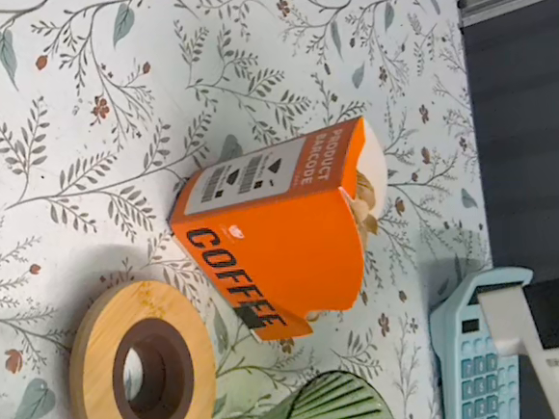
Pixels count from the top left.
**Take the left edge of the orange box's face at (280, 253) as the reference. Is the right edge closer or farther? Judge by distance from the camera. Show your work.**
Normal (right, down, forward): (-0.29, 0.69, -0.66)
Result: closer

